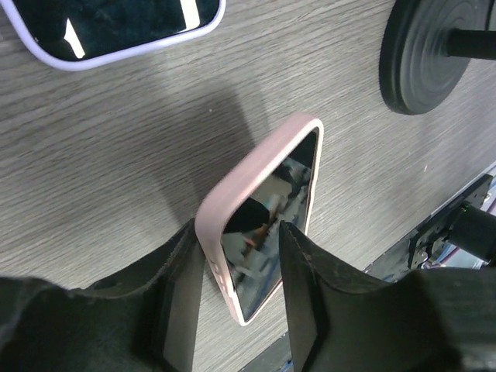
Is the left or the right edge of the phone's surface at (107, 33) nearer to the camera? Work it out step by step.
Normal (right, down, forward): (0.54, 0.39, -0.74)
Result: Left

